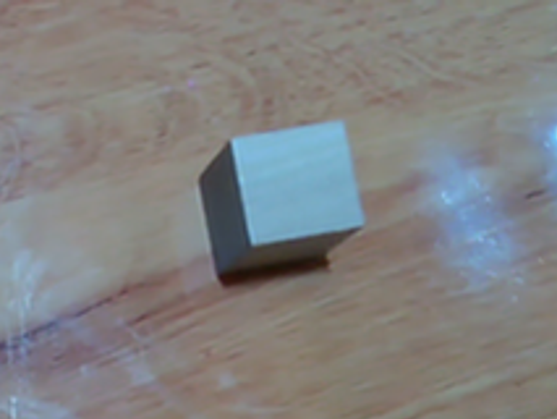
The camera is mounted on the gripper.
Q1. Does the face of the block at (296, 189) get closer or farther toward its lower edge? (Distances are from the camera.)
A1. Closer

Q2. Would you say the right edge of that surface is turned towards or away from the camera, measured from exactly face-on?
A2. Away from the camera

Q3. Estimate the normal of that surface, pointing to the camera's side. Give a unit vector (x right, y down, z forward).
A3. [0.32, -0.27, -0.91]

